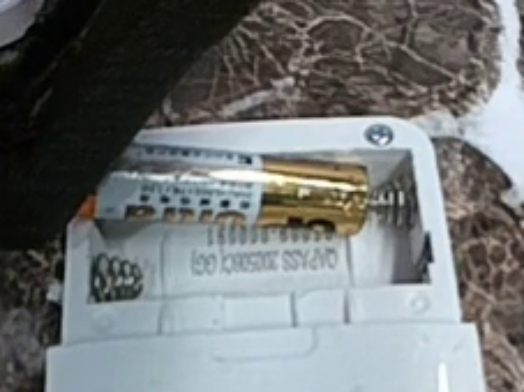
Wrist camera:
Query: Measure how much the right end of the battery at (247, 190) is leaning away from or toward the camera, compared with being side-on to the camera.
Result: Toward by 3 deg
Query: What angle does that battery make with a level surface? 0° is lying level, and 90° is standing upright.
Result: 4 deg
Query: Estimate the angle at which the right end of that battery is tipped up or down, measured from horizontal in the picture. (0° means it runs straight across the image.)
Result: Down by 4 deg
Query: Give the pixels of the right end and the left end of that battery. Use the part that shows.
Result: (414, 205) and (80, 182)
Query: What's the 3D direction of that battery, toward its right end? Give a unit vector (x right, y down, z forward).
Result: [1.00, 0.08, -0.04]
